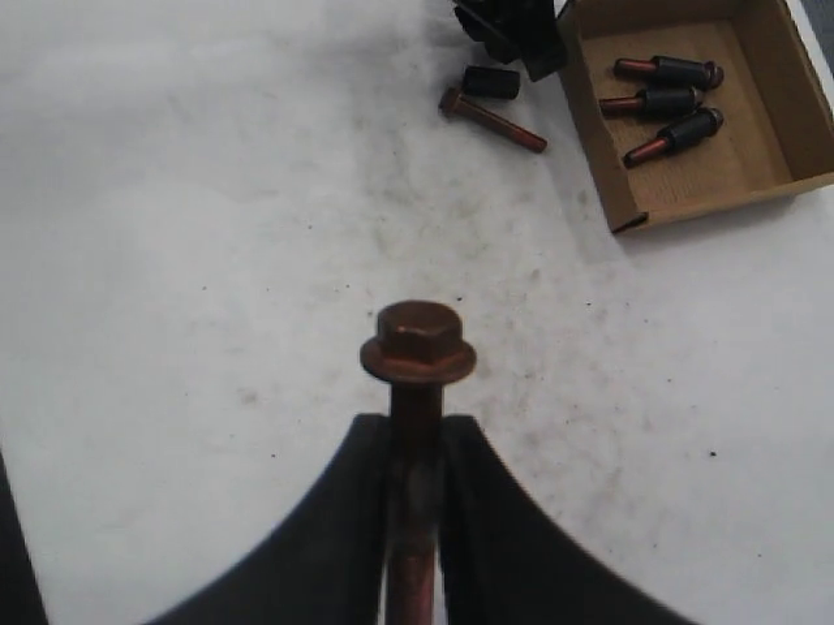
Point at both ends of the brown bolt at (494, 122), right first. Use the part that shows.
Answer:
(545, 148) and (442, 97)
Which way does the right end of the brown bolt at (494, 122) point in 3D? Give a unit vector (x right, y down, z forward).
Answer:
[0.90, 0.38, 0.19]
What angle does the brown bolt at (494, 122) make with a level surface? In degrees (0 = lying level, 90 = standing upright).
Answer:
5 degrees
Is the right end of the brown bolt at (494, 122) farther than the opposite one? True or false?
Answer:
true
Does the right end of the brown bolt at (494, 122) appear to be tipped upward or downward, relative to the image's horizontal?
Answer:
down
